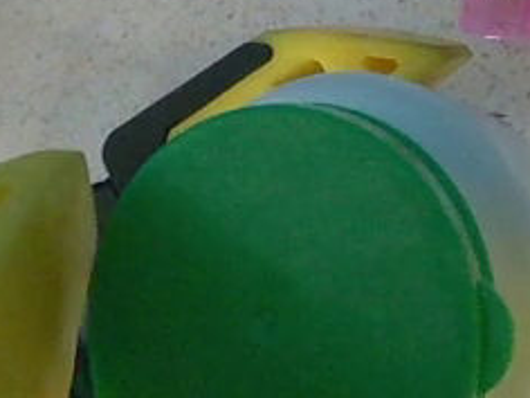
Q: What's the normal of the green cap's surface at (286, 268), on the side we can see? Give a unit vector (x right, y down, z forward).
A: x=-0.35, y=0.01, z=-0.94
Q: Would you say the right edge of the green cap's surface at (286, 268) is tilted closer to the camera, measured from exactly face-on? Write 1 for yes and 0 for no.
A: 1
